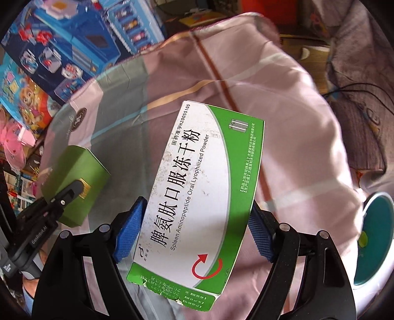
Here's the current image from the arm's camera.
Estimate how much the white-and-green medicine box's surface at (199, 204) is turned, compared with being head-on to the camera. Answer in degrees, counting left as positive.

5

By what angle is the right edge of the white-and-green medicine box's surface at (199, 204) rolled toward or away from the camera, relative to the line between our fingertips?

6° toward

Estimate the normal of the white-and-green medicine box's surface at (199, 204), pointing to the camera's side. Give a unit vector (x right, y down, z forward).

(-0.09, -0.30, -0.95)

